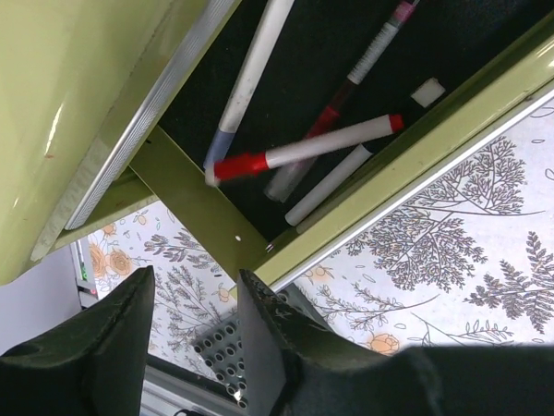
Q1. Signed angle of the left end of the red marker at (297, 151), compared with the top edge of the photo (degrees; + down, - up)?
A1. 15

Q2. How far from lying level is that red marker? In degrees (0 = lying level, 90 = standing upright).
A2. 14°

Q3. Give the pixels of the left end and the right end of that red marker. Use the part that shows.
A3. (204, 176) and (402, 122)

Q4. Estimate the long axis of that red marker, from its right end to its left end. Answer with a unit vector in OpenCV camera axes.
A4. x=-0.96, y=0.21, z=0.21

